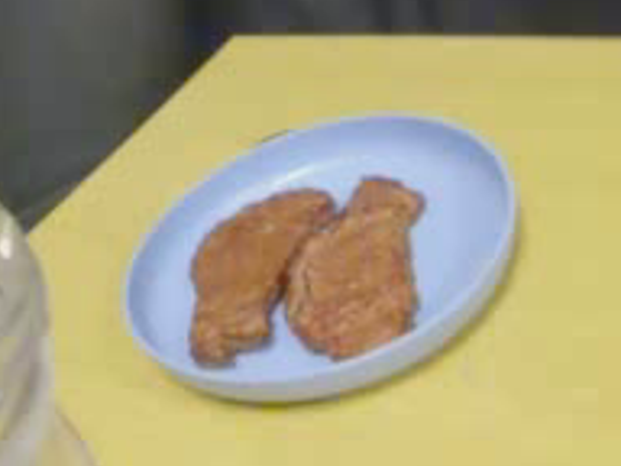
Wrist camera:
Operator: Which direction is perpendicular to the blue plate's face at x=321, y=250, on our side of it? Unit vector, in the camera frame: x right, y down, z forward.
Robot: x=-0.20, y=-0.79, z=-0.58
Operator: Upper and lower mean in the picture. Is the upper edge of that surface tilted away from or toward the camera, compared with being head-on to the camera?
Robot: away from the camera
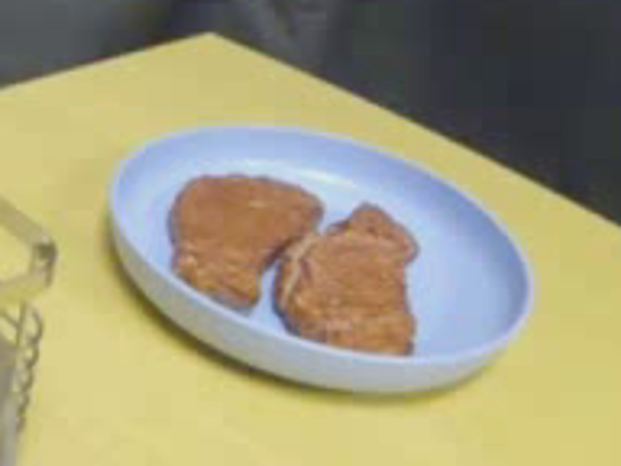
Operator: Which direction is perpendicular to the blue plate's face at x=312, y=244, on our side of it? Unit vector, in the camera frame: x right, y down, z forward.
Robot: x=0.35, y=-0.81, z=-0.47
